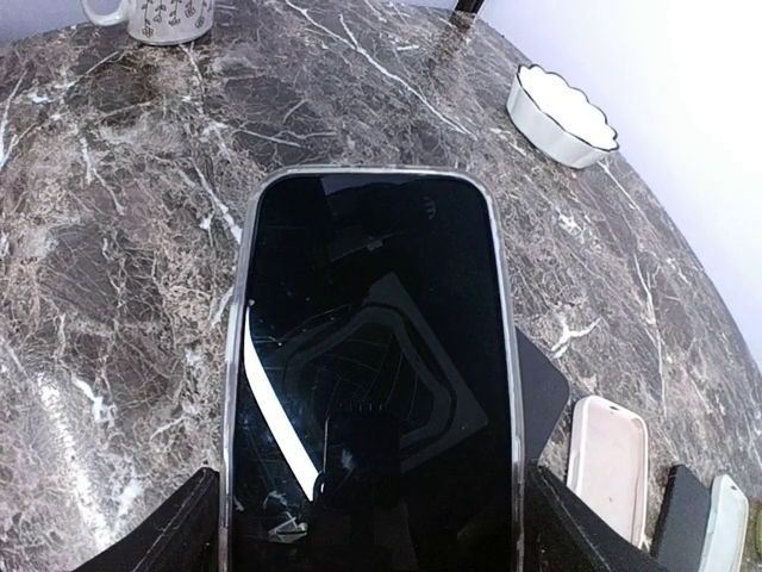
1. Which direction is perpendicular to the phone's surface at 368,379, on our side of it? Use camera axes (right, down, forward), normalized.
(0.03, -0.40, -0.92)
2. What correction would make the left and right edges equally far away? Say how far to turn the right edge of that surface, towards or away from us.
0 degrees.
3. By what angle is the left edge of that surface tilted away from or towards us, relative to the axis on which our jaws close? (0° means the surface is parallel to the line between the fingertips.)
Towards by 1 degree.
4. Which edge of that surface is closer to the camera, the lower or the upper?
Lower.
